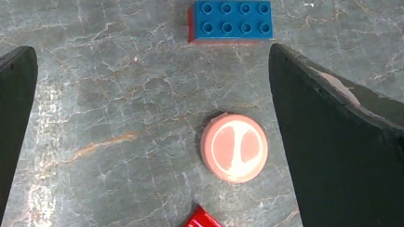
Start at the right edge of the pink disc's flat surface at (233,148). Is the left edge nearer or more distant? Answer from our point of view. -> nearer
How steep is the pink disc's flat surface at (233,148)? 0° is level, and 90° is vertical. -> 1°
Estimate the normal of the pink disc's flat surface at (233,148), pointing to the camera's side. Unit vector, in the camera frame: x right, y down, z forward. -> [0.23, 0.05, -0.97]
